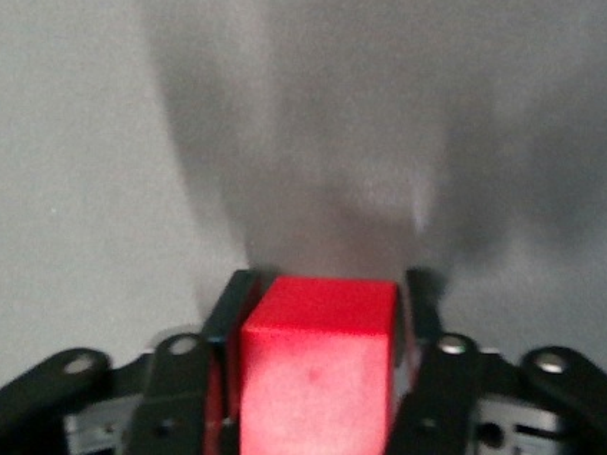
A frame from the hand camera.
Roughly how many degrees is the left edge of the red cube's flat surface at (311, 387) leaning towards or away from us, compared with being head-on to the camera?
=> Away from us by 7°
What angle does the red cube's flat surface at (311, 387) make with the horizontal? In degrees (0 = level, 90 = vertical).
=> 15°
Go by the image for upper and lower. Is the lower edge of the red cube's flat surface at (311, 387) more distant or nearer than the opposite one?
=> More distant
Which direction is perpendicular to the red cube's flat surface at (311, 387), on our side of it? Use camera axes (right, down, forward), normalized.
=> [-0.13, 0.20, -0.97]
